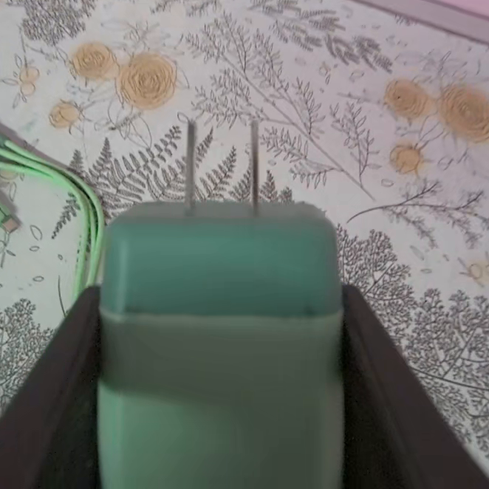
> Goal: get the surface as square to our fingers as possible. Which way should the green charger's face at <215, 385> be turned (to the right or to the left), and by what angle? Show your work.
Normal (right, down, forward): x=0.01, y=0.34, z=-0.94
Fingers: x=-0.04, y=-0.75, z=0.66
Result: turn it 3° right
